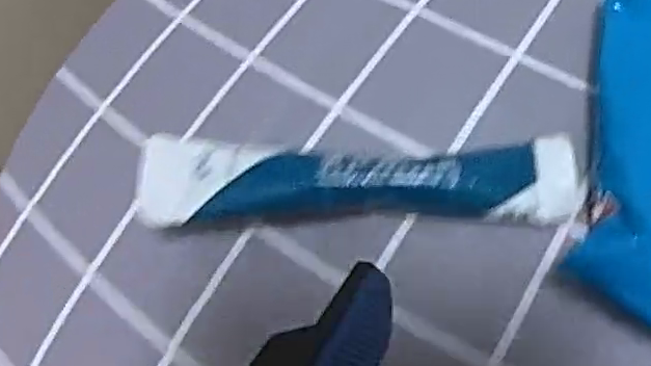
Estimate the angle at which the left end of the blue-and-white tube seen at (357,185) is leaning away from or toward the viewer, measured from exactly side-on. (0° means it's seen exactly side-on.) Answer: Away from the viewer by 4°
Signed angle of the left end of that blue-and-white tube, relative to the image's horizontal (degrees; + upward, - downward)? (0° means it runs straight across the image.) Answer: 1
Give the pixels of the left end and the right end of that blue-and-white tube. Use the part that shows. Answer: (137,178) and (581,184)
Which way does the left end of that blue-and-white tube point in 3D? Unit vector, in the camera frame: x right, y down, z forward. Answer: (-0.99, -0.01, 0.12)
